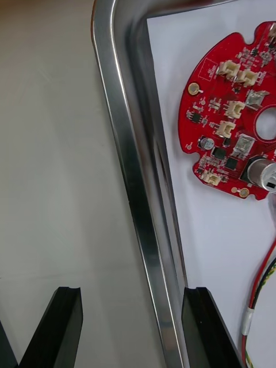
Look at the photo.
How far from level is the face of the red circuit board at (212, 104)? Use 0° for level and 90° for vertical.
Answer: 10°
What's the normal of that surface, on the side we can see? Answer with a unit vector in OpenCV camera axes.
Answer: (0.07, 0.28, -0.96)
